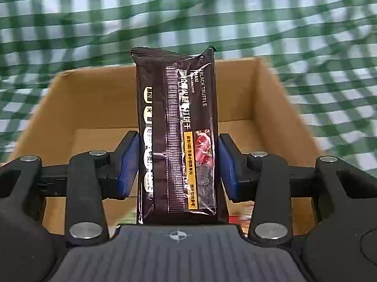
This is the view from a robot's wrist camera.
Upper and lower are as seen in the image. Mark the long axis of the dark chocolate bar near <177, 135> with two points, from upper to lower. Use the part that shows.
<172, 45> and <182, 224>
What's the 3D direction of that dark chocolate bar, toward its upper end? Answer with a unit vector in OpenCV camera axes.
[-0.07, -0.98, 0.18]
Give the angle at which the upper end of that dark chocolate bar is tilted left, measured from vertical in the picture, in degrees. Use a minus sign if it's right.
3
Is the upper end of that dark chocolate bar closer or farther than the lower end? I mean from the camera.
farther
